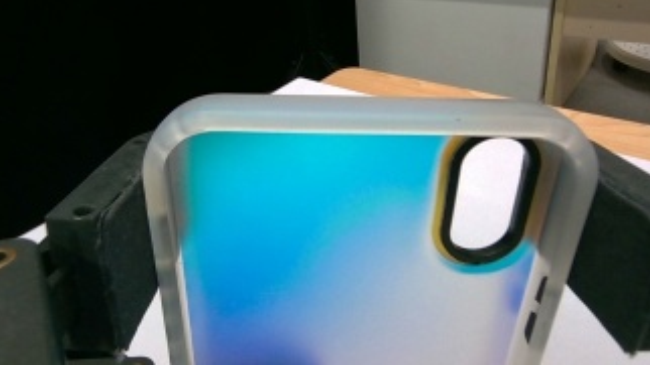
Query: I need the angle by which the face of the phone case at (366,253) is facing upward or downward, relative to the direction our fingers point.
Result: down by 2 degrees
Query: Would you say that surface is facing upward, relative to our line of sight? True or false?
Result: false
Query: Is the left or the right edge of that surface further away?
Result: right
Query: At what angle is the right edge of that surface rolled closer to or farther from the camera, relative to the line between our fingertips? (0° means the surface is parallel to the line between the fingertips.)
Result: farther by 3 degrees
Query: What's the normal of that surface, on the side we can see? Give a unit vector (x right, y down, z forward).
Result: (0.08, 0.47, -0.88)
